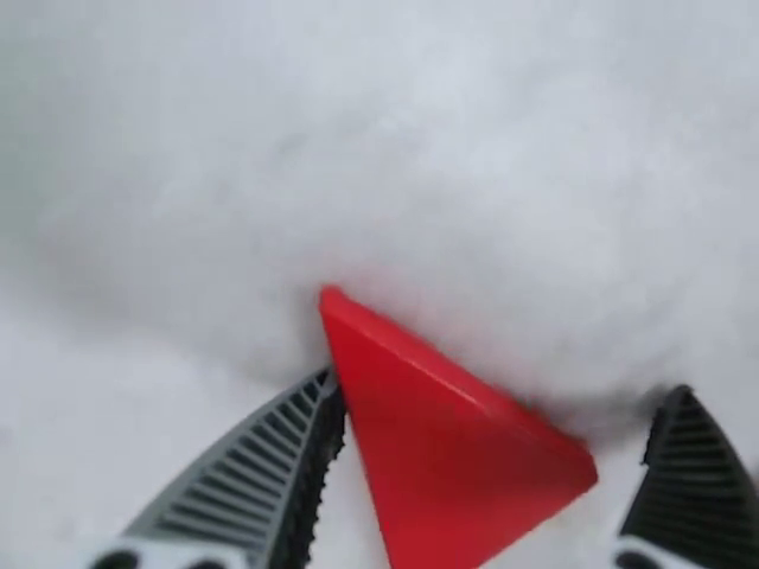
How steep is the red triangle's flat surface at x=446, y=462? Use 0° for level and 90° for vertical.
6 degrees

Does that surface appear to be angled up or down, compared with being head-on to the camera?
Down

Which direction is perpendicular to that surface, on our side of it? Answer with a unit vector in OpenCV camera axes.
[-0.09, 0.38, -0.92]

